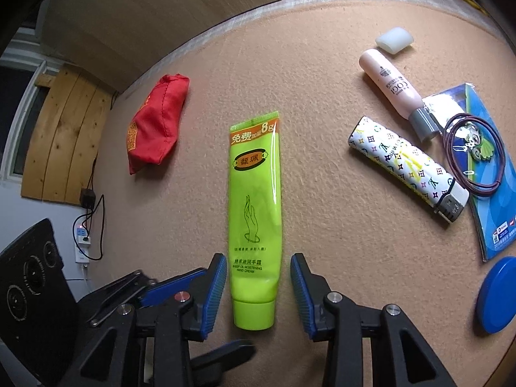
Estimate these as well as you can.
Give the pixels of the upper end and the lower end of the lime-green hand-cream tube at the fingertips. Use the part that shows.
(256,110) and (254,331)
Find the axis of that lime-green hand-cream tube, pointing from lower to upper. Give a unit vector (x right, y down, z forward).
x=0.00, y=-0.97, z=0.25
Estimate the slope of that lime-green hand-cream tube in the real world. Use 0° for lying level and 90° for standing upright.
4°.
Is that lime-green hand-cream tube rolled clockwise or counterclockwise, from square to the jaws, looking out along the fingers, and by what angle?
0°.
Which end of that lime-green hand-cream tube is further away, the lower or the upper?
Upper.
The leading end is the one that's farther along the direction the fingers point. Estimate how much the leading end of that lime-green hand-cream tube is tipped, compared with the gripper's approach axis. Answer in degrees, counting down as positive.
-64
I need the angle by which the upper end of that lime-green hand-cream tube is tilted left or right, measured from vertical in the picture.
0°.
